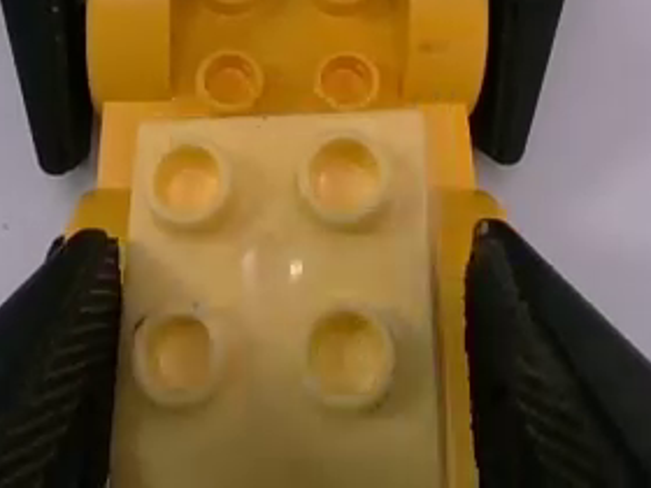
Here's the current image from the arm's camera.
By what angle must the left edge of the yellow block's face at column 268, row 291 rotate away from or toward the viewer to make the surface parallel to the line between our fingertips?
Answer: Turn it toward the viewer by 2°
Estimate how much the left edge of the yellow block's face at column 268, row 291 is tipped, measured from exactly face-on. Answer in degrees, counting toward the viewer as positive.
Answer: -4
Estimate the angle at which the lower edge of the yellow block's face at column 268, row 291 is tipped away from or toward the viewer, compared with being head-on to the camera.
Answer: Toward the viewer by 1°
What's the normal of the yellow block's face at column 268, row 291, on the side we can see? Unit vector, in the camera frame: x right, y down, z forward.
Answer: (-0.01, -0.07, -1.00)
